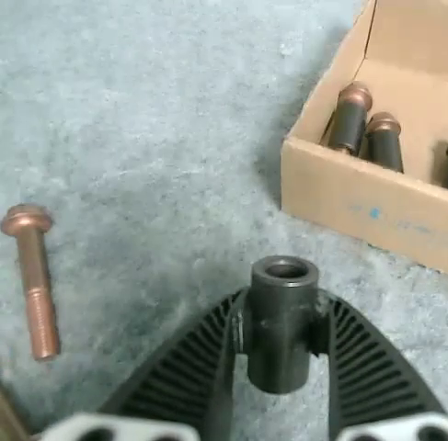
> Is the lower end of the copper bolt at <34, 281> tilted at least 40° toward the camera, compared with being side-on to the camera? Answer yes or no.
No.
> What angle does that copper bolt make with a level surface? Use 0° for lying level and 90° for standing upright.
3°.
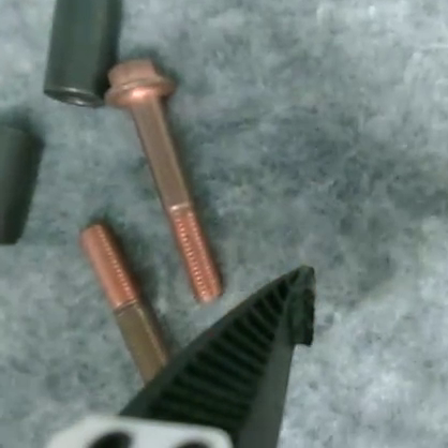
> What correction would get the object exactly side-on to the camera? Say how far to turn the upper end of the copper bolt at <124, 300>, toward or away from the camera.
Turn it 5° toward the camera.
